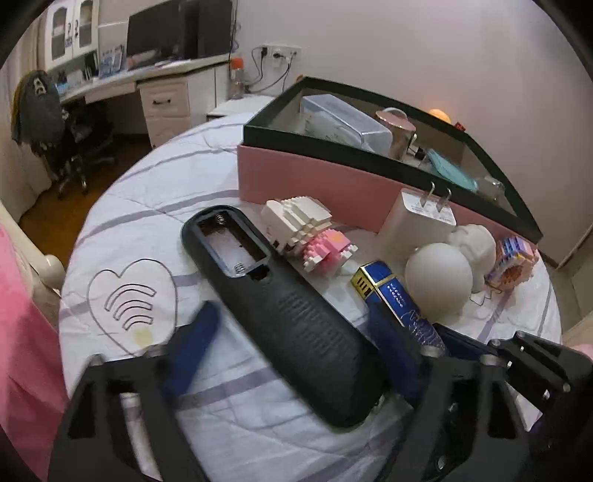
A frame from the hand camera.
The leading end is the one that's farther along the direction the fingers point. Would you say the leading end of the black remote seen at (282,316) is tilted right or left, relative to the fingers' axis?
Left
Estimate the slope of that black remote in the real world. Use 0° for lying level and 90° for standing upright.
1°
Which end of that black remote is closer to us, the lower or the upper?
The lower end
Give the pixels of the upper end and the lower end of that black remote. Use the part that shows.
(198,211) and (374,411)
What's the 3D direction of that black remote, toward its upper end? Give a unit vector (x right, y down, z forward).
[-0.66, -0.63, 0.42]
